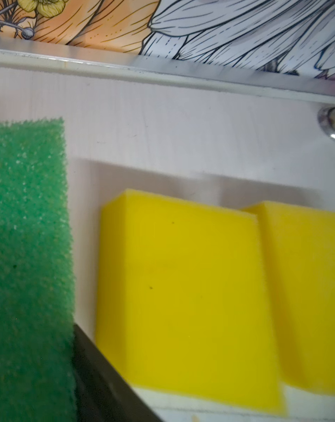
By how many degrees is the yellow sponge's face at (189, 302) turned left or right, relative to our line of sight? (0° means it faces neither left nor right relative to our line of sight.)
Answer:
right by 41°
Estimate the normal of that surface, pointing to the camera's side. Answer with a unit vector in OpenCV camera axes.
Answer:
(0.61, -0.27, -0.75)
